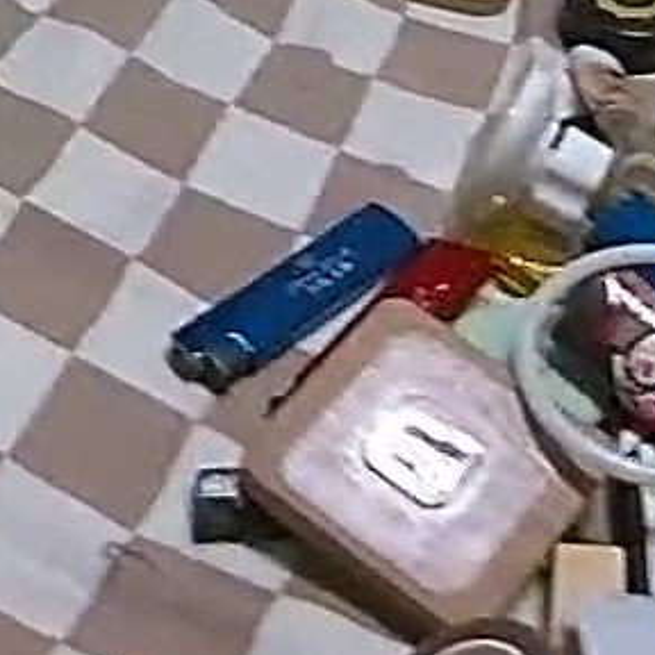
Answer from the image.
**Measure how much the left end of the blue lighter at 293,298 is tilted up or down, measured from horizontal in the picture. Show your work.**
Ends: left 177,375; right 408,218
Result: 34° down

